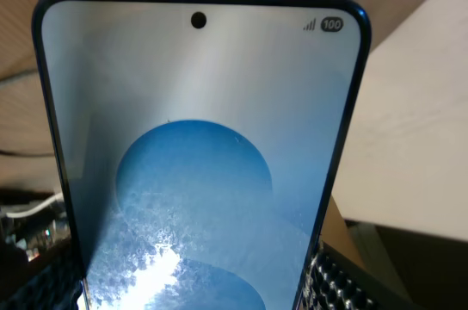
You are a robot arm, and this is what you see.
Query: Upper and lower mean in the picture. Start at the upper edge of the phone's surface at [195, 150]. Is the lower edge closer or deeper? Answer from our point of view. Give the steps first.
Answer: Normal (right, down, forward): [0.09, 0.36, -0.93]
Result: Deeper.
